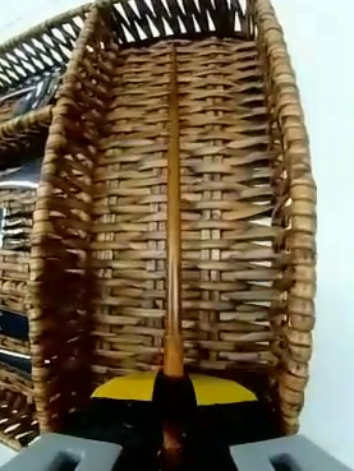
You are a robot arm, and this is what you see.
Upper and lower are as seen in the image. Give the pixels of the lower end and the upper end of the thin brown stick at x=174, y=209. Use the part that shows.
x=174, y=378 and x=173, y=42

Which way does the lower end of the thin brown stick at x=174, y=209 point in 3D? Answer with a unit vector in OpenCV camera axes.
x=0.00, y=0.98, z=-0.19

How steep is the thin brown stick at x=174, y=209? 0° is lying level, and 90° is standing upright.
3 deg

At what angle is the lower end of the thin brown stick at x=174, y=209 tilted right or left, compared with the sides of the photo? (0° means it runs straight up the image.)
0 deg

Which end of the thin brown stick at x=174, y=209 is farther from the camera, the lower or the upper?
upper

